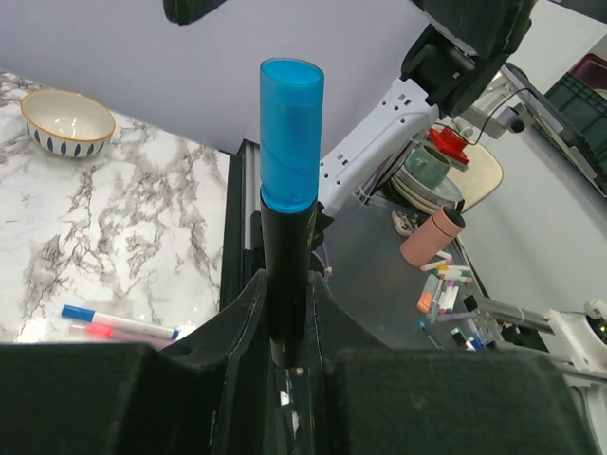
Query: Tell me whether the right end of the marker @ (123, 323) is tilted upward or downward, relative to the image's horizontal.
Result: Down.
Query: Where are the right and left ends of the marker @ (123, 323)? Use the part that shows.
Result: (178, 336) and (62, 310)
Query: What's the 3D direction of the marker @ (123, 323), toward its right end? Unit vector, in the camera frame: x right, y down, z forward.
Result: (0.88, 0.32, 0.35)
